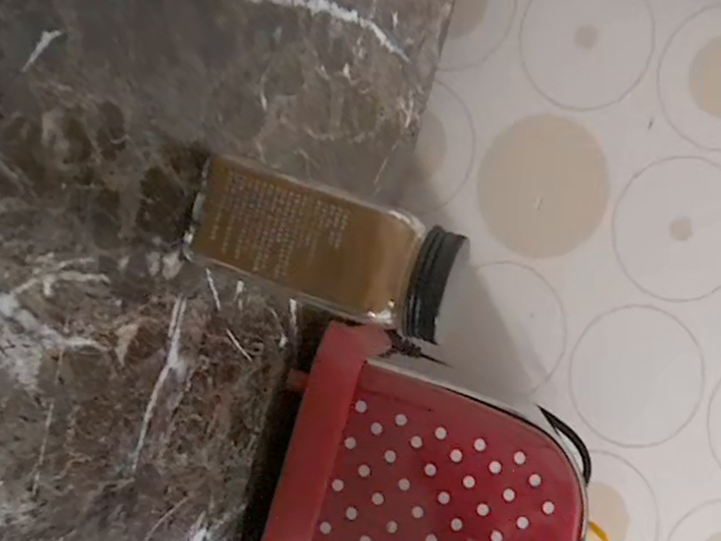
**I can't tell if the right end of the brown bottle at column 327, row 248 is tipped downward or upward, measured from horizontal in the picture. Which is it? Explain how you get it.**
Ends: right column 448, row 295; left column 198, row 198
Result: Downward.

